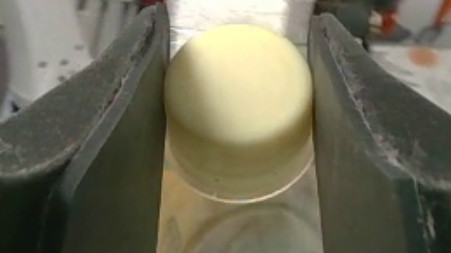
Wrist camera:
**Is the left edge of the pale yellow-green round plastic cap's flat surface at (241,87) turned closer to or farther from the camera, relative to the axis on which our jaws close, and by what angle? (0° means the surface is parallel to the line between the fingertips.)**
1° farther.

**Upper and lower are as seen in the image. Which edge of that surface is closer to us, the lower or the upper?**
Lower.

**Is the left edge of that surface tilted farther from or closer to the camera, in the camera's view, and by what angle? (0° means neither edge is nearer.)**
1° farther.

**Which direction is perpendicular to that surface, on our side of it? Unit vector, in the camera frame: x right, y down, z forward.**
[-0.04, -0.39, -0.92]

